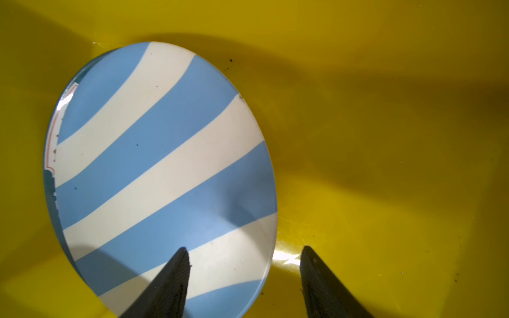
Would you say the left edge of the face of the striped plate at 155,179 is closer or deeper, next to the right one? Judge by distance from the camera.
Deeper
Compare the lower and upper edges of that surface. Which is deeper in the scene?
The lower edge
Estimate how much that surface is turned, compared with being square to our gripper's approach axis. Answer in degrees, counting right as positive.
-16
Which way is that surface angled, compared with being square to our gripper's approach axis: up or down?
Up
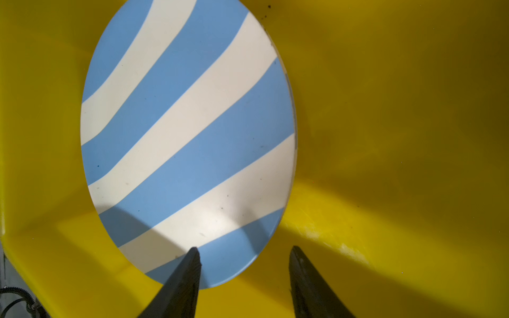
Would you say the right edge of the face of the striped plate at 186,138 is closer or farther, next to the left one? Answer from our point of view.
Closer
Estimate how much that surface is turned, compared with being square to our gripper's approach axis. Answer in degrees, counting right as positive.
-27
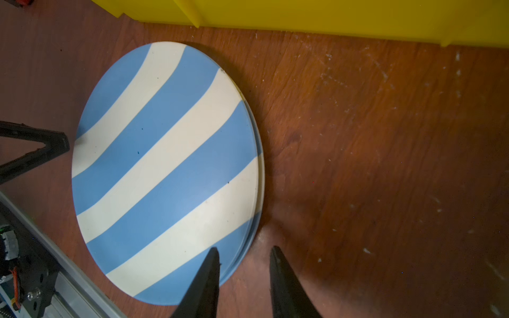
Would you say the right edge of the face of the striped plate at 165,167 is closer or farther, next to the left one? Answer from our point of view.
Closer
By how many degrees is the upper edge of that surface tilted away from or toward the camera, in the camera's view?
Toward the camera by 3 deg
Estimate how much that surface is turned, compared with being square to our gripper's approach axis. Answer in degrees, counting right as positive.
-24
